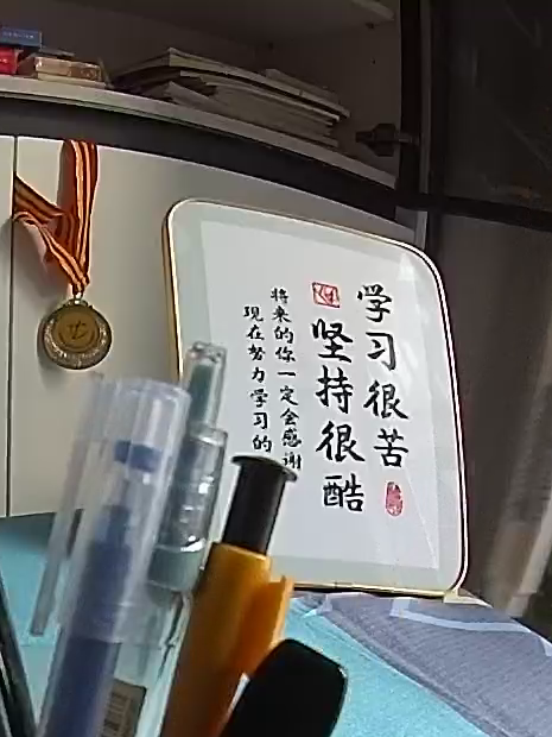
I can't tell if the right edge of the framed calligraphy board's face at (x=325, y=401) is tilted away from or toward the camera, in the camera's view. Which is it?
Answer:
Away.
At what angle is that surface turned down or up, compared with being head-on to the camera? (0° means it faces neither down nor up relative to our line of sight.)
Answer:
Up by 18°.
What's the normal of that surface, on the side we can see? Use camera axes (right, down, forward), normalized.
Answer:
(0.42, -0.31, -0.85)
